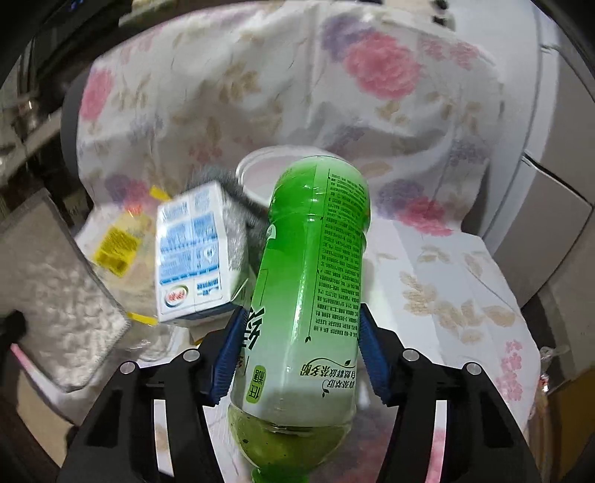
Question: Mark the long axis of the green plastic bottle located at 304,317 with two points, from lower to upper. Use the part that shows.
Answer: 275,477 and 327,151

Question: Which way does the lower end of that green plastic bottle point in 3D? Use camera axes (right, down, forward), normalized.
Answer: (-0.16, 0.87, -0.47)

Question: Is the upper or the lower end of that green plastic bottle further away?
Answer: upper

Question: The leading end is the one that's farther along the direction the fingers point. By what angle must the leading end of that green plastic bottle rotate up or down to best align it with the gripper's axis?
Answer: turn it 49° down

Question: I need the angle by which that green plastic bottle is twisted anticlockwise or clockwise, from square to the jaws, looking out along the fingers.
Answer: 12° clockwise

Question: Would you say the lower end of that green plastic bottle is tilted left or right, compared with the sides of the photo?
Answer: left

